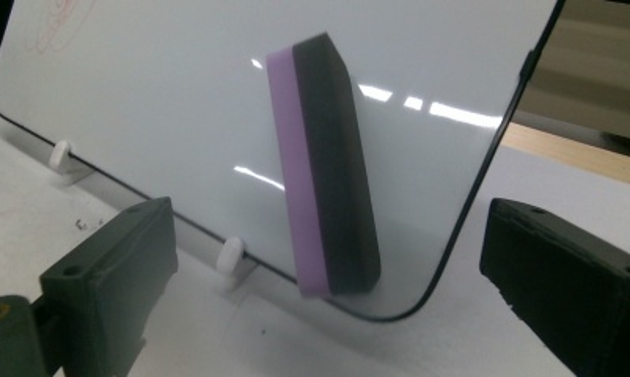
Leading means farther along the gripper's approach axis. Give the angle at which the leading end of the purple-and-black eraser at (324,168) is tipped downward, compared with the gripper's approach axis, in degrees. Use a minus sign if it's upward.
-67
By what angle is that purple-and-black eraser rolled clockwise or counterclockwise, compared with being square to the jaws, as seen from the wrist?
10° counterclockwise
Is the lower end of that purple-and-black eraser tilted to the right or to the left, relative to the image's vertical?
to the right
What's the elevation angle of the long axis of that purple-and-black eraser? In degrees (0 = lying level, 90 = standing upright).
42°
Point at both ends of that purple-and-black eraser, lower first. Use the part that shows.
(346,295) and (302,38)
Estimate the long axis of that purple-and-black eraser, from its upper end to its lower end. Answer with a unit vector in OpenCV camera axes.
(0.16, 0.98, -0.07)
